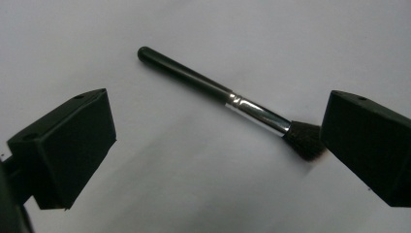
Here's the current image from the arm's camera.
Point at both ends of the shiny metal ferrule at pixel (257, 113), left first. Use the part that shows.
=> (228, 98) and (288, 130)
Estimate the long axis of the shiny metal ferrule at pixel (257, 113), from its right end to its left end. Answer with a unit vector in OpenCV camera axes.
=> [-0.87, -0.47, 0.11]
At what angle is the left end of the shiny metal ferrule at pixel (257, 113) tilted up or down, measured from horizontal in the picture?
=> up by 28 degrees
